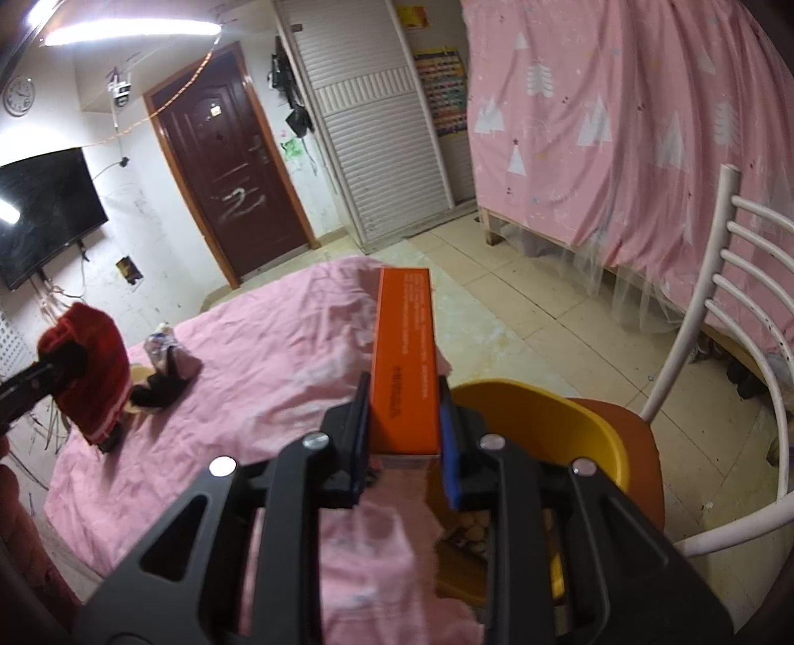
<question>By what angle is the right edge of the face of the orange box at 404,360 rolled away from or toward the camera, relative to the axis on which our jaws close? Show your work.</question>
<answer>Normal (right, down, forward): (0.00, -0.64, -0.77)
Line between the fingertips: (1.00, 0.00, -0.01)
Result: away from the camera by 1°</answer>
